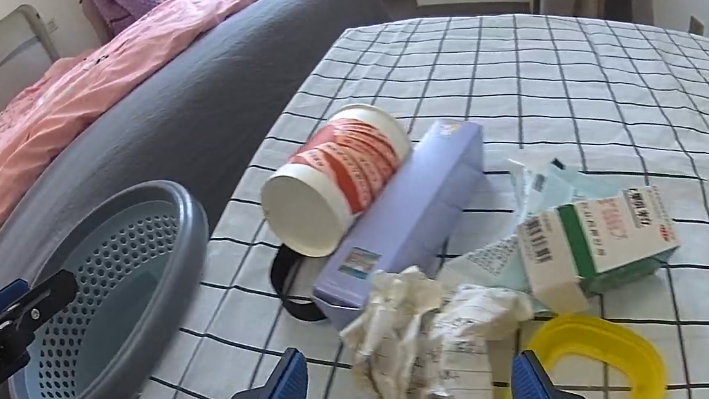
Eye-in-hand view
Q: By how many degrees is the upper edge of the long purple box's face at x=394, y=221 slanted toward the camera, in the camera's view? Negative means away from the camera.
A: -44
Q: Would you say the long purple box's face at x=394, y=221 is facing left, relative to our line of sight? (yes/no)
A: yes
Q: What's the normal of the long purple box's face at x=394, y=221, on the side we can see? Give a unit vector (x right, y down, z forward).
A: [-0.27, -0.72, -0.64]
